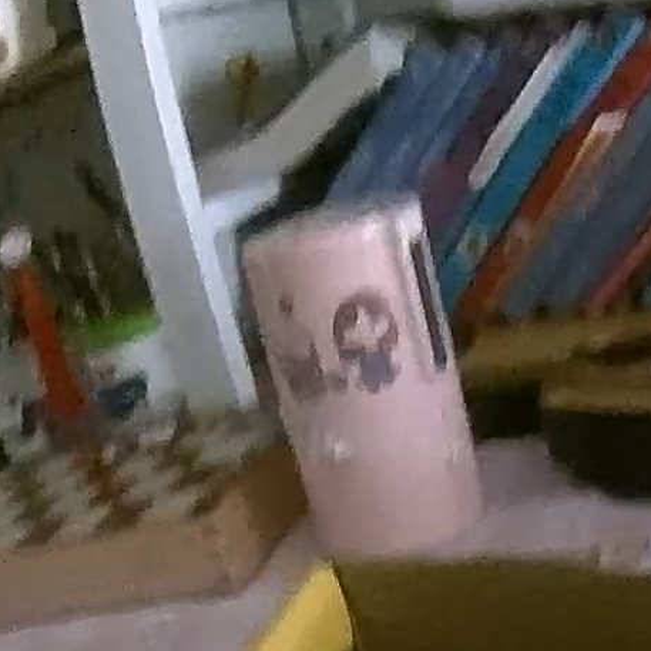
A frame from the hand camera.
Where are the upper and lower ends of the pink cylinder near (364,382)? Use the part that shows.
(320,206) and (415,559)
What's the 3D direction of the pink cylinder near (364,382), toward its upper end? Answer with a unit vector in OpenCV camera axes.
(-0.28, -0.94, -0.21)
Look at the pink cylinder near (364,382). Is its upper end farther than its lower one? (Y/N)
N
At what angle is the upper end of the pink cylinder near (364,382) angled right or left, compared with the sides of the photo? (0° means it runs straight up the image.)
left by 15 deg
